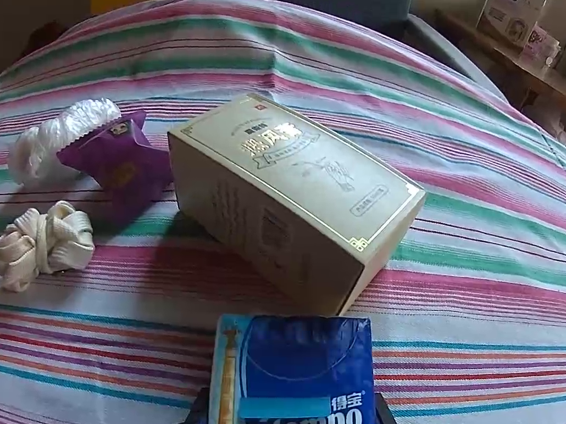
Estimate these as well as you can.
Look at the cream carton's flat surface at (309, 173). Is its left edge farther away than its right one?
no
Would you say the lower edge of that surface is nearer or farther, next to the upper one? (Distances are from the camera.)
nearer
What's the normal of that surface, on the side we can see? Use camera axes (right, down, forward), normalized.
[0.11, -0.67, -0.73]
